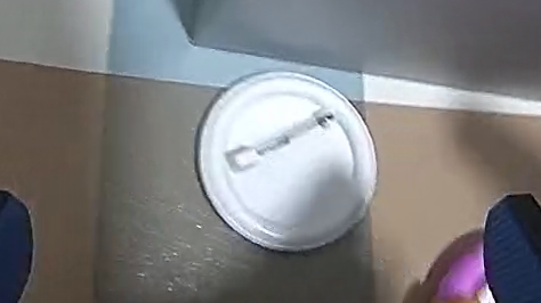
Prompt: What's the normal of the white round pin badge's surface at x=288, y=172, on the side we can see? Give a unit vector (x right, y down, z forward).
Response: x=0.30, y=-0.26, z=-0.92

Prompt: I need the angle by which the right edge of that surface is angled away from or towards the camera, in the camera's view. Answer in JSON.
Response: {"direction": "away", "degrees": 19}

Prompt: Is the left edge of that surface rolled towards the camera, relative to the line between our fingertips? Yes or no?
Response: Yes

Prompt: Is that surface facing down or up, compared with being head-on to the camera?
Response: Up

